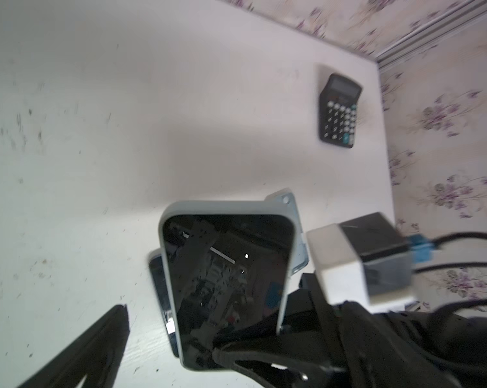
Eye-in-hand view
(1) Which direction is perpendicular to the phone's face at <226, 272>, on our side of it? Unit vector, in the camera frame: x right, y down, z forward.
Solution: [0.02, 0.48, -0.88]
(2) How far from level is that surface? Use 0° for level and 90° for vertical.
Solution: 43°.
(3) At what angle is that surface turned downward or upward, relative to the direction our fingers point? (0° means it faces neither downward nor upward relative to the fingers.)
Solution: 1° downward.
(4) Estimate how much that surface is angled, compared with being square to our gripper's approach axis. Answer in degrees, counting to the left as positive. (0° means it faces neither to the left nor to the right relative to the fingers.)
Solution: 1
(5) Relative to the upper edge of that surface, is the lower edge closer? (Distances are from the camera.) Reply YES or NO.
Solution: NO
